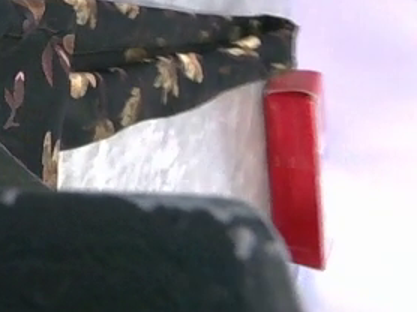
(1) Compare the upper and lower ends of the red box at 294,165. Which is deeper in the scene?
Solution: lower
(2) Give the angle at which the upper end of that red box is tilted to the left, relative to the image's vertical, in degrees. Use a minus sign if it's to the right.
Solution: 3
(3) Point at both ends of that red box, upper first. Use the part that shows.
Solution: 290,71 and 299,265
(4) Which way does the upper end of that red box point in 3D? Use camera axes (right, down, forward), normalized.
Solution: [-0.03, -0.84, -0.54]
